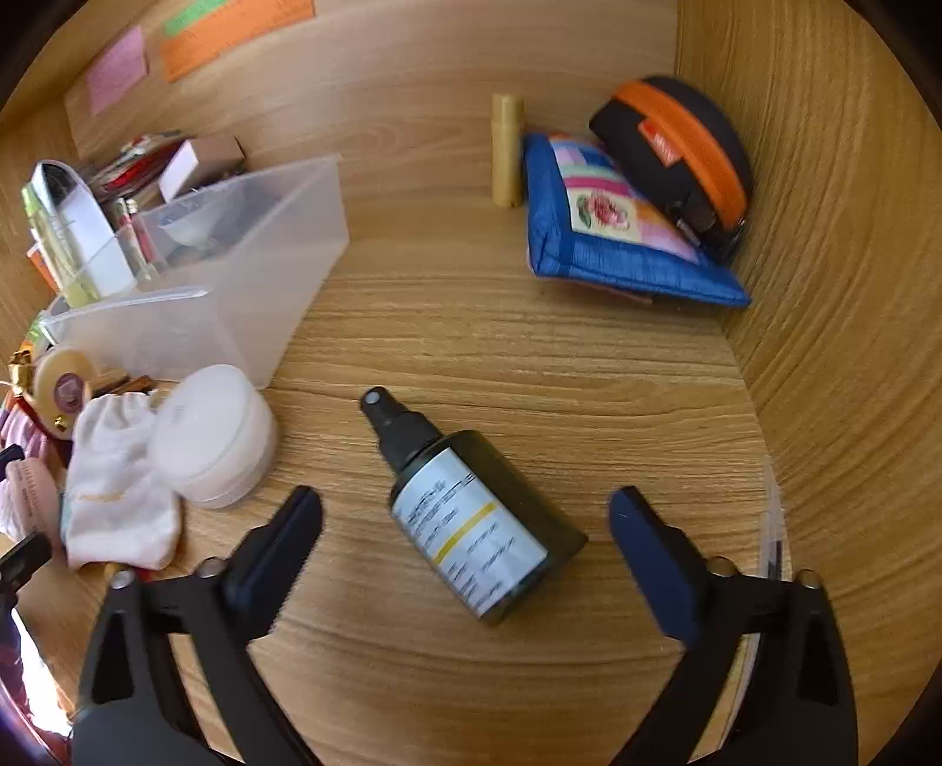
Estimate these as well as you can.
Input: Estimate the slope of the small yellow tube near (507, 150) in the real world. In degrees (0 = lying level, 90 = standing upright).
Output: 89 degrees
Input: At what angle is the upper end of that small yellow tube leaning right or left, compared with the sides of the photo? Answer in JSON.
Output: {"direction": "none", "degrees": 0}
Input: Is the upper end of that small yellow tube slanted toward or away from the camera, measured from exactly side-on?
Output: toward
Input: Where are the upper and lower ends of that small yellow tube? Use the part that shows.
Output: (507, 93) and (506, 208)
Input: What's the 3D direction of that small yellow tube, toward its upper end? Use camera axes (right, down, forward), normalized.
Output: (-0.03, -0.60, -0.80)
